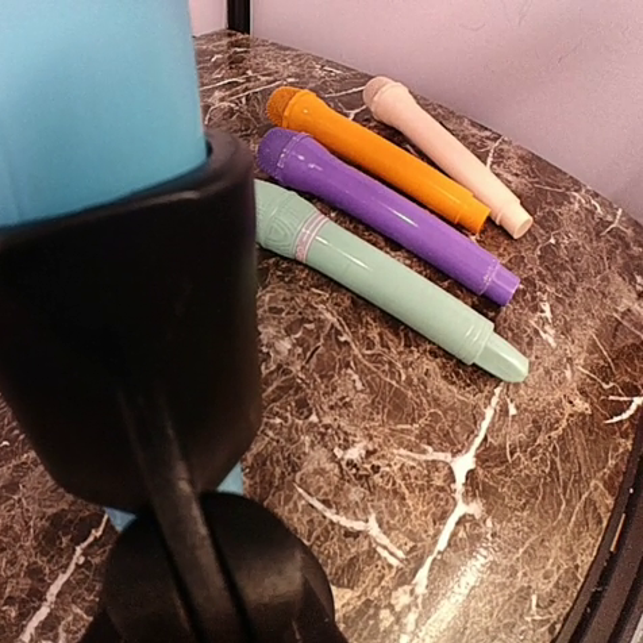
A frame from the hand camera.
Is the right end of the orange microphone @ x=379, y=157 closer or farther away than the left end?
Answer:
Closer
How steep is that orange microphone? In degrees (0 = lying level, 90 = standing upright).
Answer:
6 degrees
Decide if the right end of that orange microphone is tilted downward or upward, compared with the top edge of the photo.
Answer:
Downward
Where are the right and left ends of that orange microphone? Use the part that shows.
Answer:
x=482, y=227 and x=271, y=96
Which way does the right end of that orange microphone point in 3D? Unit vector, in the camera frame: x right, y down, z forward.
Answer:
[0.77, 0.61, -0.19]
